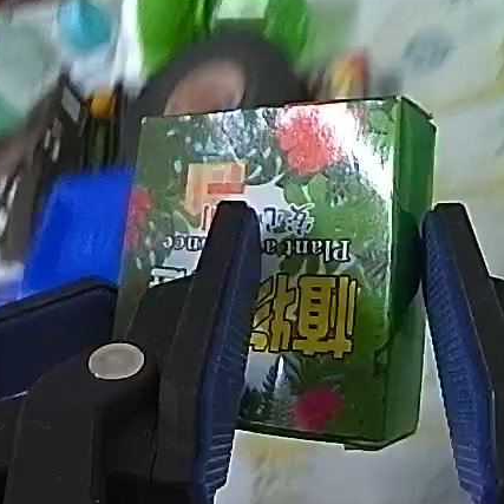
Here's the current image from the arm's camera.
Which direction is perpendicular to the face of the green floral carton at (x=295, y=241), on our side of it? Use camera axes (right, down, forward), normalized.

[-0.50, -0.19, -0.84]

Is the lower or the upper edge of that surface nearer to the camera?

Lower

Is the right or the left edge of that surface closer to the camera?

Right

